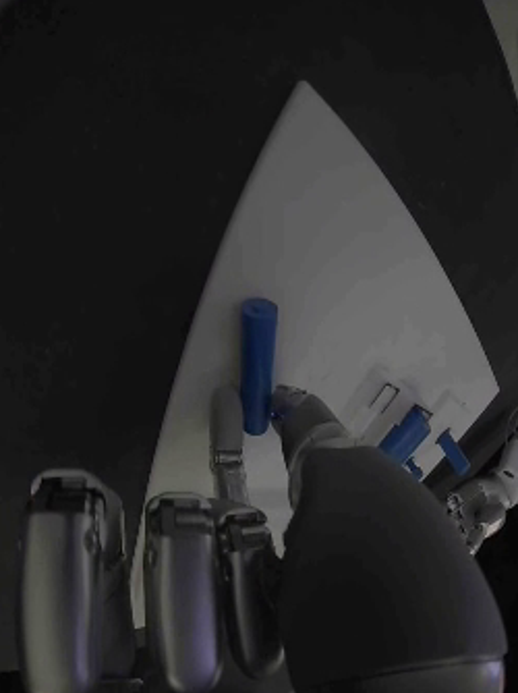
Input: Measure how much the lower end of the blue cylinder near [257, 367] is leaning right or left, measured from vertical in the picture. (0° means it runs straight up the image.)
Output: 2 deg left
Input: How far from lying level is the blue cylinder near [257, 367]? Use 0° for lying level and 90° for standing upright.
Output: 2 deg
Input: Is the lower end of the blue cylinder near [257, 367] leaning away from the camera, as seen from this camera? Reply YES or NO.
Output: YES
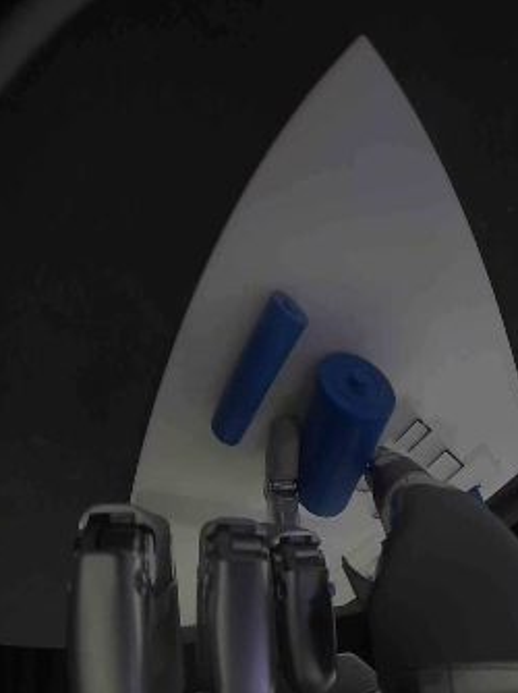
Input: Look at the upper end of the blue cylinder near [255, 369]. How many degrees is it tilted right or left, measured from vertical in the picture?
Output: 27 deg right
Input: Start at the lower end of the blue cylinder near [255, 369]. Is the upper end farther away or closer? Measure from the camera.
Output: closer
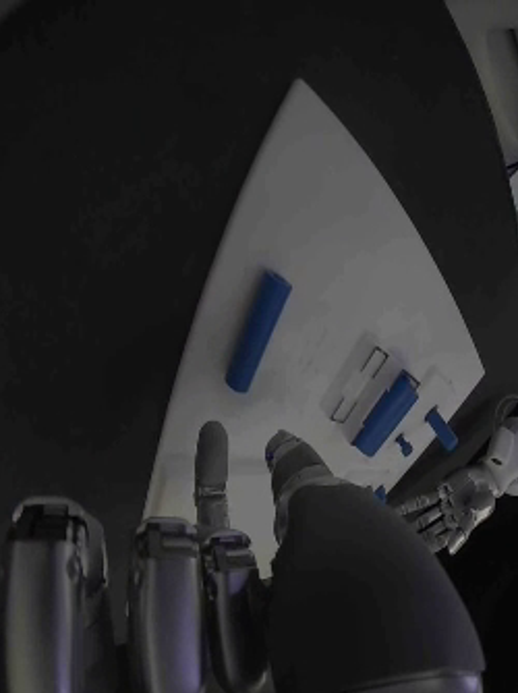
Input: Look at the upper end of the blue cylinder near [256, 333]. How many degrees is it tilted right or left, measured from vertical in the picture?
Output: 21 deg right
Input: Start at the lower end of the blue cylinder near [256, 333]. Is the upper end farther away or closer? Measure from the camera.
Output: closer
